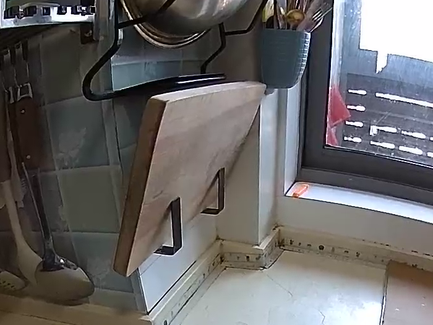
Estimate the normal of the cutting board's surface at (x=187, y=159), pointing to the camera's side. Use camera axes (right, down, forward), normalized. [0.87, 0.40, -0.30]
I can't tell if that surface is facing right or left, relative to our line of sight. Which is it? right
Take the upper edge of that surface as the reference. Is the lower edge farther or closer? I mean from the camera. farther
